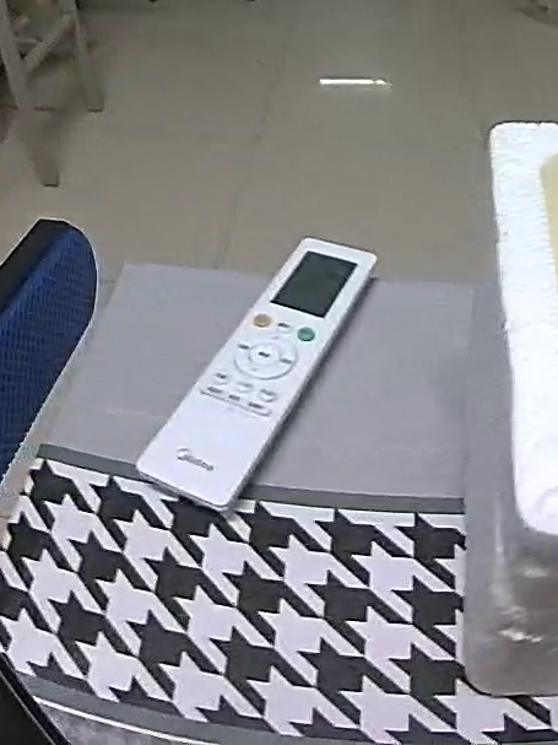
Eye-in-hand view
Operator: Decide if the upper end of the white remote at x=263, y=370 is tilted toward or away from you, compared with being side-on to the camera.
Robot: away
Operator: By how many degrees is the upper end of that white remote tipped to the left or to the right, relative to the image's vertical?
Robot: 32° right
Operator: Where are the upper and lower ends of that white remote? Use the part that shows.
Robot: x=345, y=237 and x=179, y=500
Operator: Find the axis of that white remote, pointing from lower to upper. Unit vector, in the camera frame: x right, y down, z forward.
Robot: x=0.42, y=-0.71, z=0.56
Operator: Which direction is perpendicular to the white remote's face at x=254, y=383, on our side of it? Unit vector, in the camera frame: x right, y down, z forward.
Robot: x=-0.07, y=-0.64, z=-0.76
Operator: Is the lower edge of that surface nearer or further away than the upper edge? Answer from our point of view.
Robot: nearer
